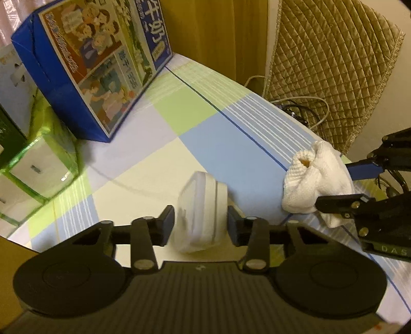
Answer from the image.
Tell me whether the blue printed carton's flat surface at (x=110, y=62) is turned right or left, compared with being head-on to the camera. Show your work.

Normal (right, down, forward): x=0.96, y=0.16, z=-0.24
Result: right

